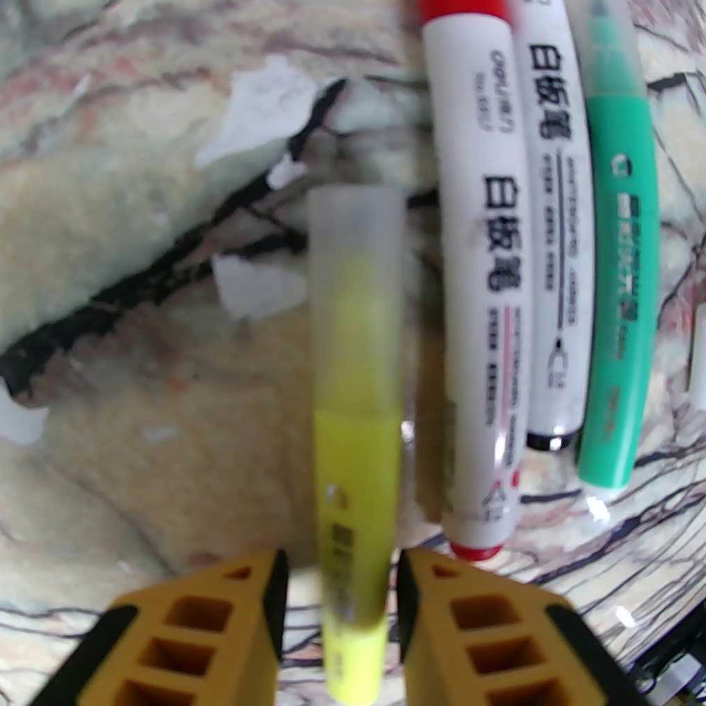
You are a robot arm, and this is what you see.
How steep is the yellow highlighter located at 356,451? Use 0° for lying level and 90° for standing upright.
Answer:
2 deg.
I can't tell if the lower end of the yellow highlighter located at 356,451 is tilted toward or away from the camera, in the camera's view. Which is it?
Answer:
Away from the camera.
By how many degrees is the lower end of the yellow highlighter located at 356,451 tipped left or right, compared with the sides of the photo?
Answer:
1 deg left.
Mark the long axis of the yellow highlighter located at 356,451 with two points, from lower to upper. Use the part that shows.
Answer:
350,705 and 358,185
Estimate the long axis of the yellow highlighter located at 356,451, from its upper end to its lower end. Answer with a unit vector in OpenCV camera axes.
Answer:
(-0.01, 0.97, 0.26)
